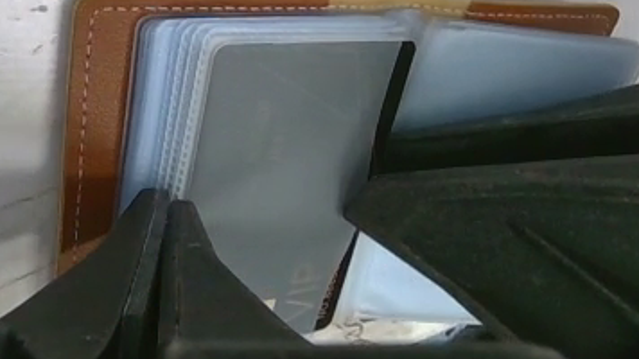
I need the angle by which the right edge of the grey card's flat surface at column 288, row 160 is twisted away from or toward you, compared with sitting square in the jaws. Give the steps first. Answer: Normal (right, down, forward): [0.56, 0.48, -0.68]
Line between the fingertips: [0.98, -0.01, 0.17]
Result: Away by 25 deg.
